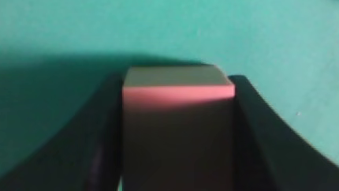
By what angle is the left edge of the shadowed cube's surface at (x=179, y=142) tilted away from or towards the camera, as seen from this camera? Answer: Towards by 5 degrees.
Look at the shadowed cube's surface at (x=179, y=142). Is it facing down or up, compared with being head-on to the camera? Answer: Down.
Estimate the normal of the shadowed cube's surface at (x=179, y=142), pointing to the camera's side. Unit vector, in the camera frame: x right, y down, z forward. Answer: [0.05, 0.30, -0.95]
